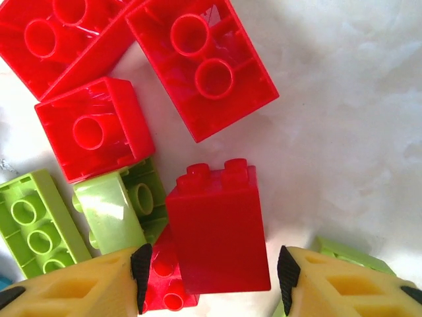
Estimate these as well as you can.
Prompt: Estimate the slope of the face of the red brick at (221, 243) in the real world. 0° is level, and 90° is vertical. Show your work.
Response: Normal (right, down, forward): [-0.15, 0.25, -0.96]
Up: [-0.13, 0.21, -0.97]
Result: 2 degrees.

